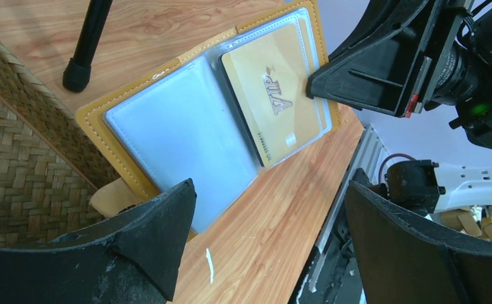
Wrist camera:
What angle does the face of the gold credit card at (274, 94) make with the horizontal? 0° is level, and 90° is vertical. 43°
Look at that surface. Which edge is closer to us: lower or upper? the upper edge
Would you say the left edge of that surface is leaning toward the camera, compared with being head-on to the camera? yes
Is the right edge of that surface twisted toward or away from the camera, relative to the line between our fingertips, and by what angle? 32° away from the camera
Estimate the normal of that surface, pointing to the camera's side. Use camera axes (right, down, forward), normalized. x=0.45, y=0.34, z=-0.83
